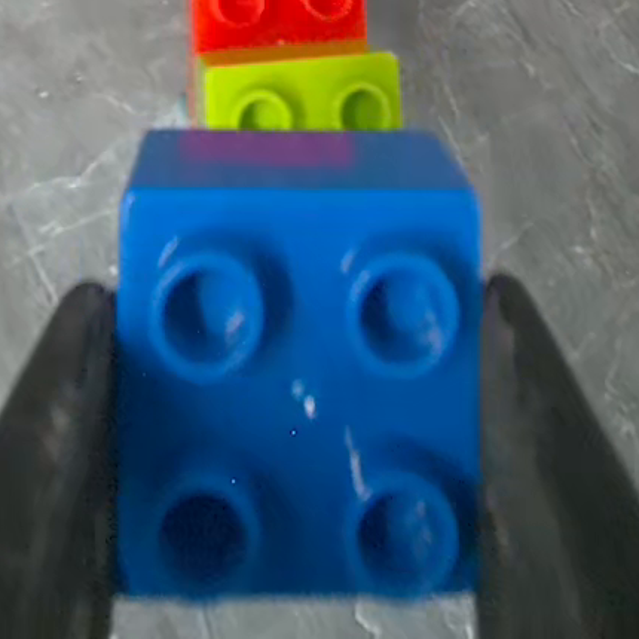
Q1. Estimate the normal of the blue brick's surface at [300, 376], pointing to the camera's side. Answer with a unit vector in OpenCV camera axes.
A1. [0.07, 0.30, -0.95]

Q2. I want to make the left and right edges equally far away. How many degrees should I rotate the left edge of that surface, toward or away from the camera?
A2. turn it 3° away from the camera

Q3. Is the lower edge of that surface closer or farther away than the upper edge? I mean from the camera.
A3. farther away

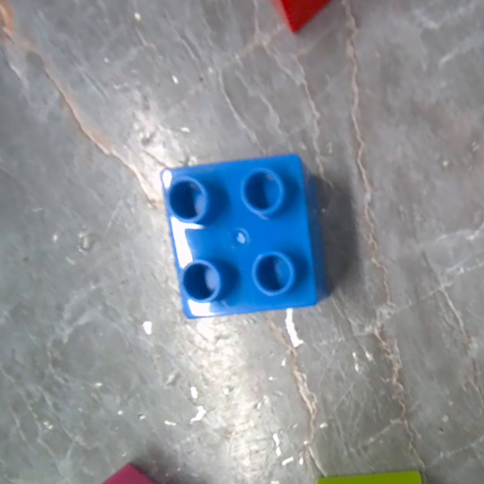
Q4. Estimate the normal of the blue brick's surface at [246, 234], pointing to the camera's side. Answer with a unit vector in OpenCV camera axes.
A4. [-0.34, -0.05, -0.94]

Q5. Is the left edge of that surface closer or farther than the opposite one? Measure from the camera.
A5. farther

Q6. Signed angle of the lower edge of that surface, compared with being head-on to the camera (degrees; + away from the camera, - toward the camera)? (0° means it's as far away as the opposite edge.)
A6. -4

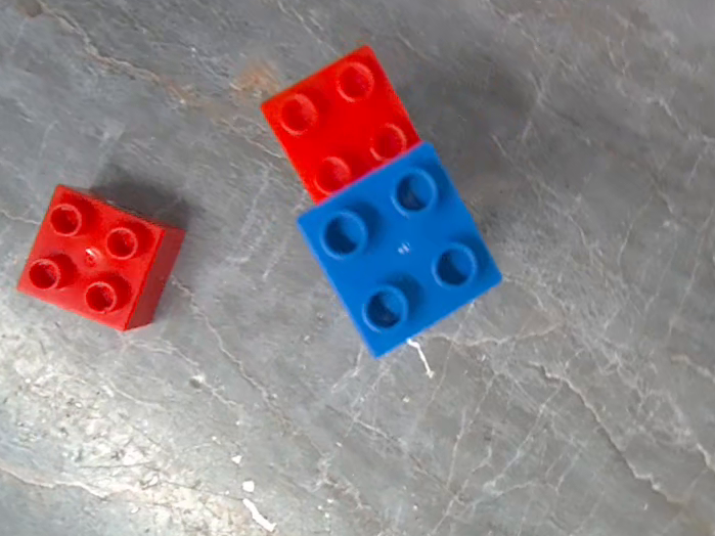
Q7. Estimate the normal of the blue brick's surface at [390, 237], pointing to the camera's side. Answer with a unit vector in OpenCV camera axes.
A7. [-0.11, 0.03, -0.99]

